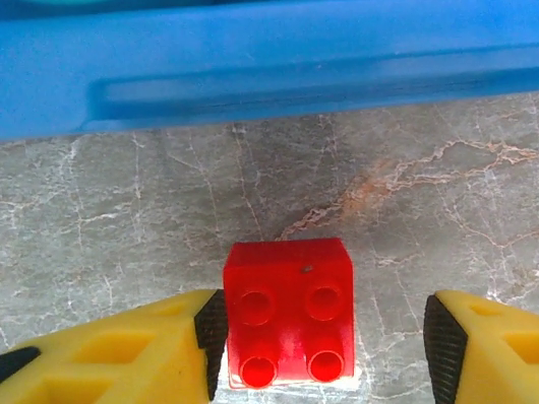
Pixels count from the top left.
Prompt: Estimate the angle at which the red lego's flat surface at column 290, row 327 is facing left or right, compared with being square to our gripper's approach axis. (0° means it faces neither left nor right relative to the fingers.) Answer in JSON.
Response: {"direction": "right", "degrees": 5}

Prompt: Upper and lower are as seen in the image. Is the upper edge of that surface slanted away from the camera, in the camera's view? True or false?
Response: false

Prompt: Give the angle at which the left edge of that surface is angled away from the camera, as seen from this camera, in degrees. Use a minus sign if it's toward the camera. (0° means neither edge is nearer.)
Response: 0

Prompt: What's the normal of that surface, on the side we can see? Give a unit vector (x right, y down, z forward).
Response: (-0.06, 0.22, -0.97)

